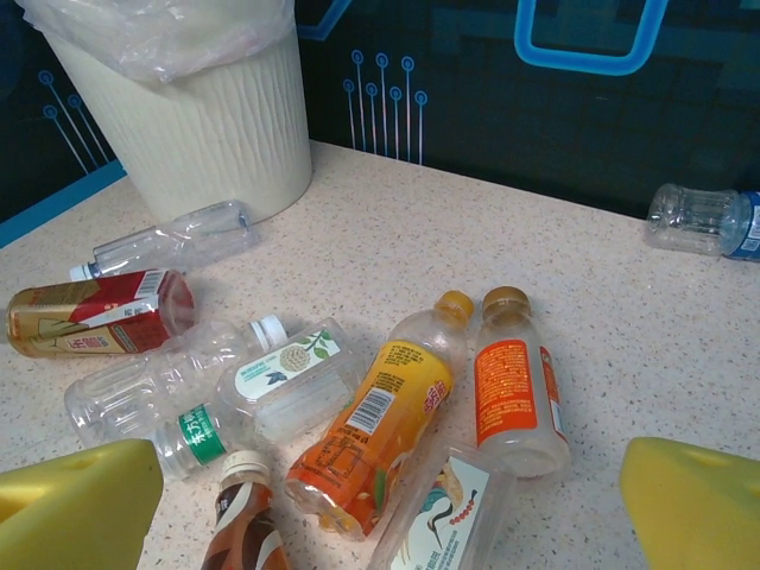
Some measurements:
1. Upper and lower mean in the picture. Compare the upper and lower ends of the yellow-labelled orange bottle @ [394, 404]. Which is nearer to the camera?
lower
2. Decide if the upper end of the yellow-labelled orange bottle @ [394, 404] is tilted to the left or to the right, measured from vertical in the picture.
right
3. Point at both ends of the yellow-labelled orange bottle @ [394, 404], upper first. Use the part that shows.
[462, 291] and [320, 527]
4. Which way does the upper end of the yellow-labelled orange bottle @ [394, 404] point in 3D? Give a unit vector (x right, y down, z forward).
[0.48, -0.61, 0.63]
